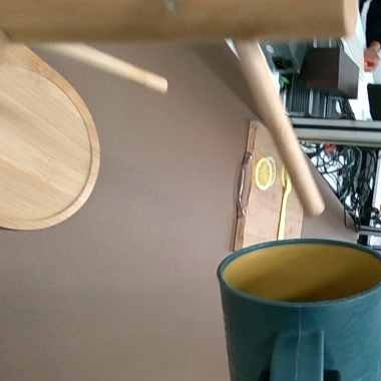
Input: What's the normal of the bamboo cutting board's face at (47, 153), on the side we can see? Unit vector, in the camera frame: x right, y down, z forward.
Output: (0.83, 0.05, -0.56)
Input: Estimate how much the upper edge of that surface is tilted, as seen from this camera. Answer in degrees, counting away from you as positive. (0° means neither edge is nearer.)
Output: 0
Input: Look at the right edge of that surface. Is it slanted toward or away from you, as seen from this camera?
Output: away
